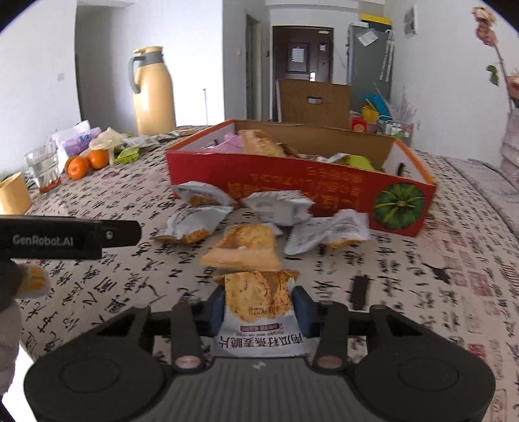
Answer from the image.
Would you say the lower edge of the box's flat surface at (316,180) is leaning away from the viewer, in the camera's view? Yes.
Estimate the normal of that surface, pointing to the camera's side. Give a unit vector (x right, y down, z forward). [-0.29, 0.53, -0.79]
